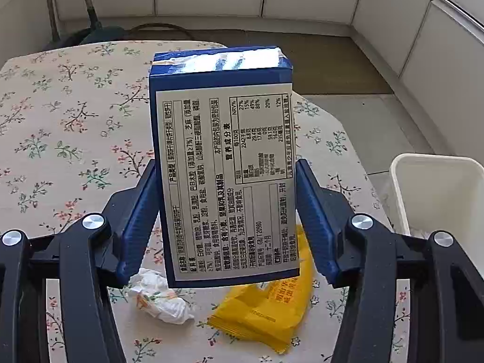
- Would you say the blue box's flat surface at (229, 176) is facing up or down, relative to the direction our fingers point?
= Up.
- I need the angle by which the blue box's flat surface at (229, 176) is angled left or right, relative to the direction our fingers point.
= 4° right.
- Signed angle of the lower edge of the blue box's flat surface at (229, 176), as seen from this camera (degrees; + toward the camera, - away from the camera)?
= -12
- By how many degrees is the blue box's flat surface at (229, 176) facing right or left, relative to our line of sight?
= 4° right.
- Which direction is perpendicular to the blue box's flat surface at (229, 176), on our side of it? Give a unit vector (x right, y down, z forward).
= x=0.12, y=0.22, z=-0.97
